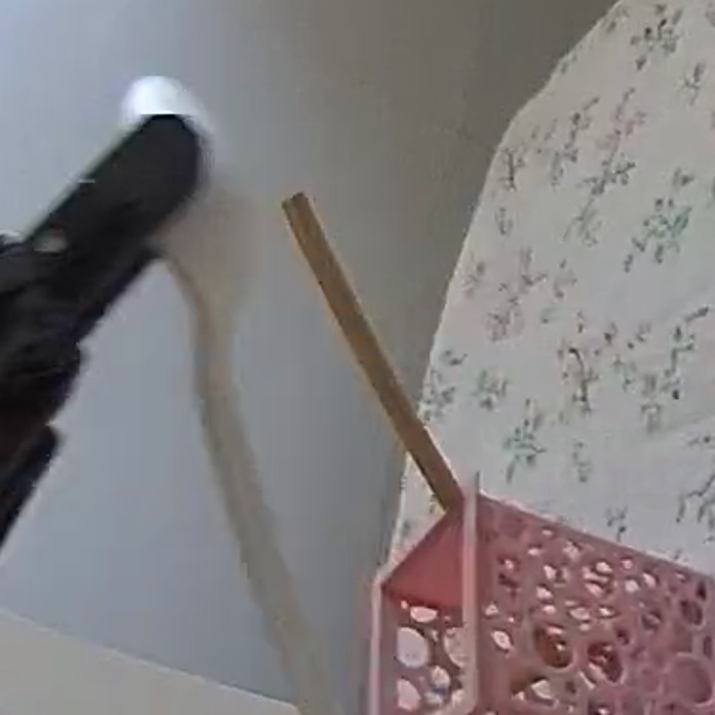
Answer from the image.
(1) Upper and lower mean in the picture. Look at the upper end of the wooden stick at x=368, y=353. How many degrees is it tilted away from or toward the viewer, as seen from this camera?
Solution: 4 degrees toward
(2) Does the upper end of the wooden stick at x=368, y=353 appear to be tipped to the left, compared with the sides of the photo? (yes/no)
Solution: yes
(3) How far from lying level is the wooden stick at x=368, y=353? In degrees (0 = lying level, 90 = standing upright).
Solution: 50 degrees
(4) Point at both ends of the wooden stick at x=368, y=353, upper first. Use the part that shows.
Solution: x=289, y=195 and x=457, y=507
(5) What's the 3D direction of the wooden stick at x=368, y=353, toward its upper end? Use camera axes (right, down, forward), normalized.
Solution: (-0.50, -0.86, -0.07)
